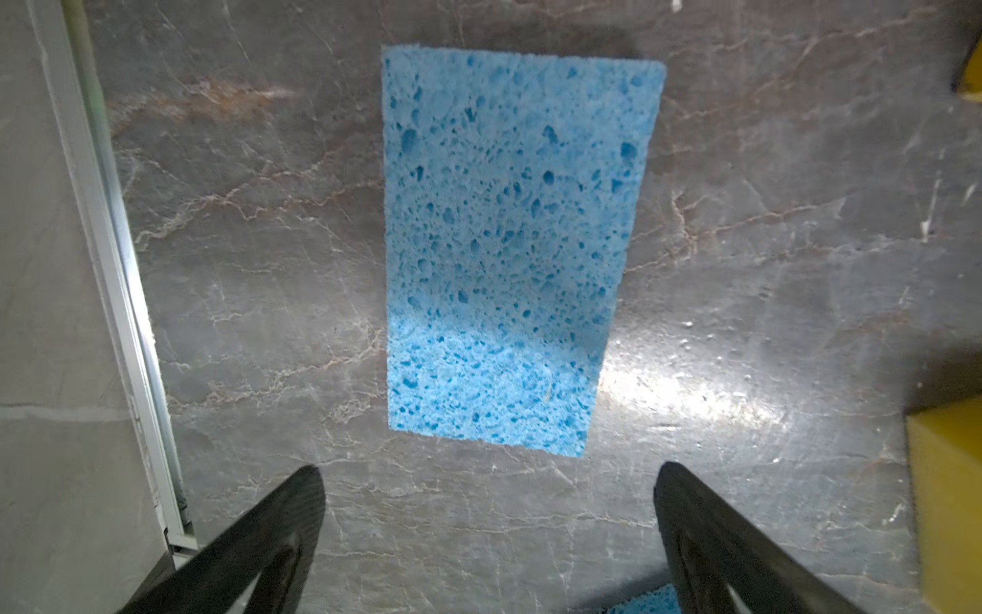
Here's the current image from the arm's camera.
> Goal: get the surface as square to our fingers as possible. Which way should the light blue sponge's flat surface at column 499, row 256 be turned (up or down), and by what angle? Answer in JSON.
{"turn": "down", "degrees": 7}
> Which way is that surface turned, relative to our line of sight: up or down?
down
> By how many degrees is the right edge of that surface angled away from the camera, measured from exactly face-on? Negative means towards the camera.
-4
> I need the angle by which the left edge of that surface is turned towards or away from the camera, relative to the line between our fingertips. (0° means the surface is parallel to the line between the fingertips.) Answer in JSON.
{"direction": "away", "degrees": 6}
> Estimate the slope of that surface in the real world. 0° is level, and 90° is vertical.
1 degree
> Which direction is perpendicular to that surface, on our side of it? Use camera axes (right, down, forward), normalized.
(-0.10, 0.38, -0.92)
